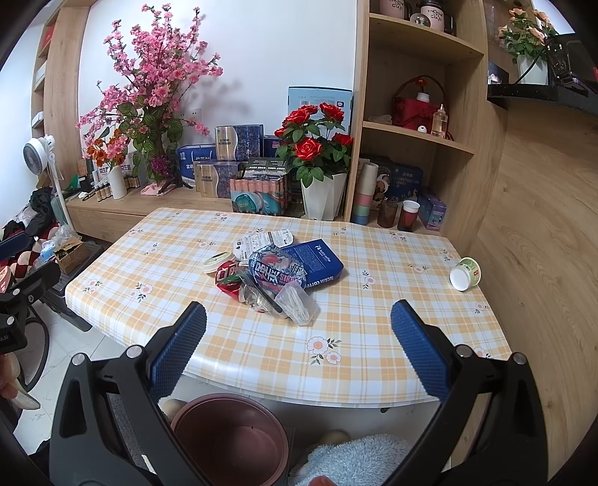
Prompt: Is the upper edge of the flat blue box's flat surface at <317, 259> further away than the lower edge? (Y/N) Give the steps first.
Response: Normal (right, down, forward): (0.01, -0.79, -0.61)
Result: Y

